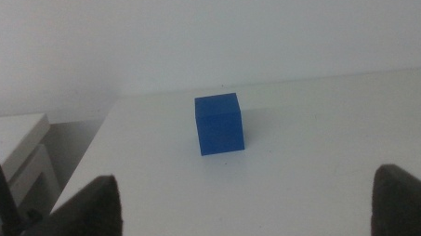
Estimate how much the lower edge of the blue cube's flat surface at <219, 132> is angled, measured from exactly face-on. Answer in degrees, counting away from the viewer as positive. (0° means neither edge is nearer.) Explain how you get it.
Normal (right, down, forward): x=0.06, y=0.55, z=-0.83
Result: 36
